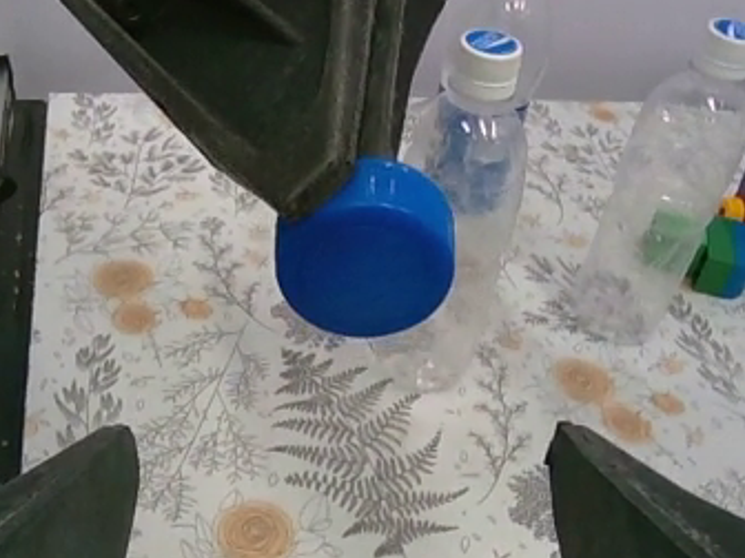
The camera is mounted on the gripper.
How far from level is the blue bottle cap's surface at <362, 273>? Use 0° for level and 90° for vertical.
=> 87 degrees.
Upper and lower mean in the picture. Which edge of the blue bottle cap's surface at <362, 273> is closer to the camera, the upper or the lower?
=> Upper.
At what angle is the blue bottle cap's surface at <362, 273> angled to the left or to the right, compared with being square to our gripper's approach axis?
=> Left by 5 degrees.
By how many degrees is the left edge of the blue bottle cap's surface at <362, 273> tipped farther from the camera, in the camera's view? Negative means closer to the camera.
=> 5
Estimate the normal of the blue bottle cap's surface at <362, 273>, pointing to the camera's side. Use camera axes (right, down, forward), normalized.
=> (-0.07, 0.56, -0.83)
